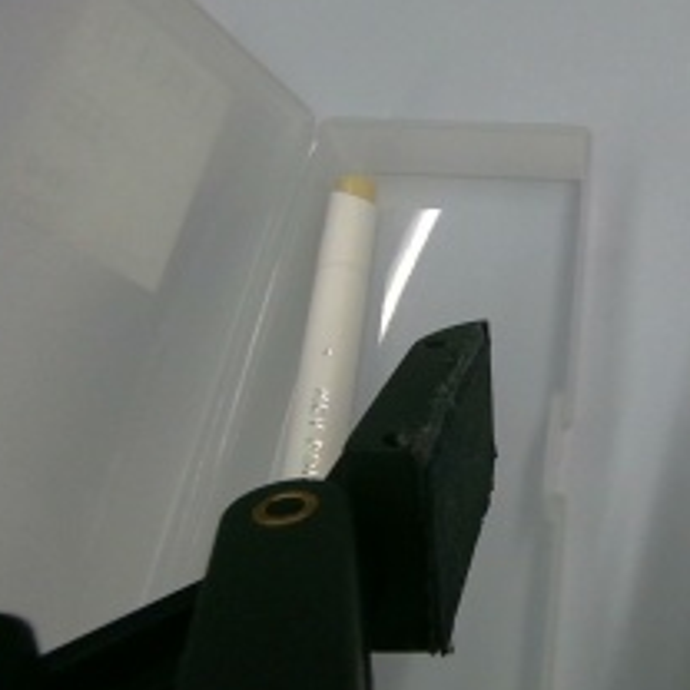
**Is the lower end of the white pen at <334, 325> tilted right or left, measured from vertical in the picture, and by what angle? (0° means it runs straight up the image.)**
Left by 9°

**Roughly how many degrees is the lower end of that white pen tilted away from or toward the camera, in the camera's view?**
Toward the camera by 28°

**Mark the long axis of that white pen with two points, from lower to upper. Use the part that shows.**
<312, 478> and <357, 175>

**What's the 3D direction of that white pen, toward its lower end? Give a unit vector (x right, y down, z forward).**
(-0.12, 0.89, -0.43)

